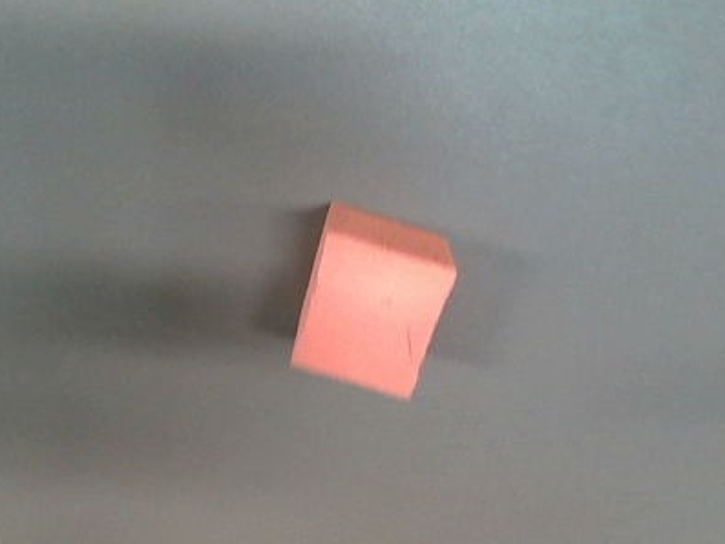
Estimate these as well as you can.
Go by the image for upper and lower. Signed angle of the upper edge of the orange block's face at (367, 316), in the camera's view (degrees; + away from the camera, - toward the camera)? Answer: -21
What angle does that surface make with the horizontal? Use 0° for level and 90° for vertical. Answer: 3°.
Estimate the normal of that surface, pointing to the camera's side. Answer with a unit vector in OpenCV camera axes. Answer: x=-0.05, y=0.29, z=-0.95
